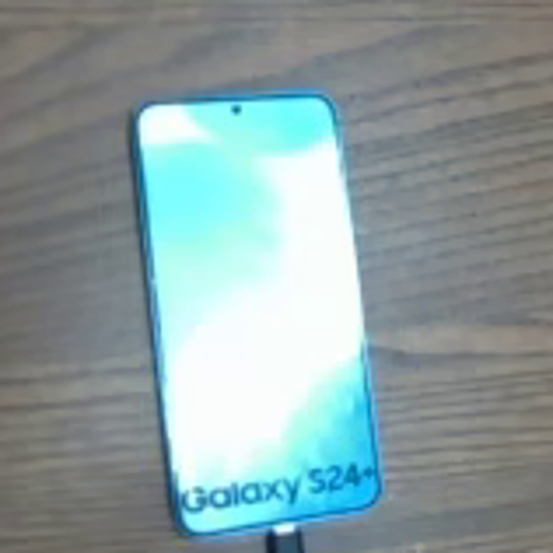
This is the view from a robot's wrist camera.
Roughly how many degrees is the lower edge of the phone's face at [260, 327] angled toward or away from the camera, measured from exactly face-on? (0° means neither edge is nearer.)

toward by 3°

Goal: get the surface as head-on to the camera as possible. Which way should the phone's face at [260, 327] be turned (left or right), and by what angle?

turn it left by 8°

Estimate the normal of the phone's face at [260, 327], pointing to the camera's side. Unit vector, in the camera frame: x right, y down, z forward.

x=0.15, y=-0.10, z=-0.98

